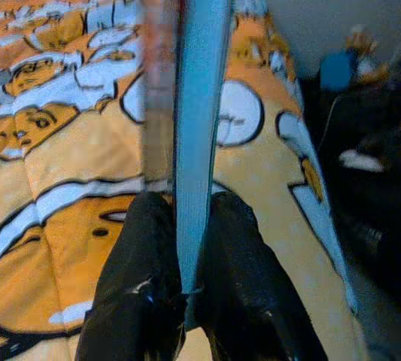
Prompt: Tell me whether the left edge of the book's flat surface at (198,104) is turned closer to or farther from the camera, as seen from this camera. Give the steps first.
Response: Normal (right, down, forward): x=0.19, y=0.21, z=-0.96
Result: Closer.

